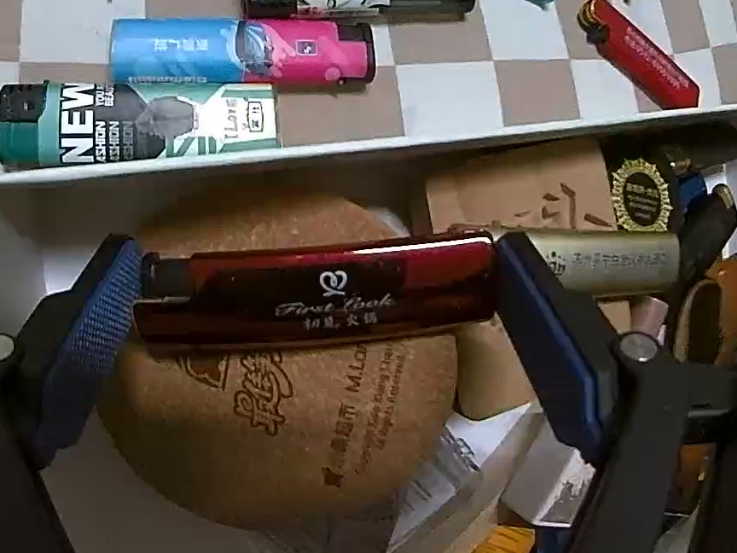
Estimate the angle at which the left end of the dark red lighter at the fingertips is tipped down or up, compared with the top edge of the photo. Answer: Down by 5 deg.
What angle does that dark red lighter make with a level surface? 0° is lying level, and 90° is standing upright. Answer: 17 deg.
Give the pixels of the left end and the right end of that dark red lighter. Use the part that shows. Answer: (133, 305) and (498, 275)
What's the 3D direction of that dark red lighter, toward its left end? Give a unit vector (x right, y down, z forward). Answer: [-0.99, 0.10, -0.08]
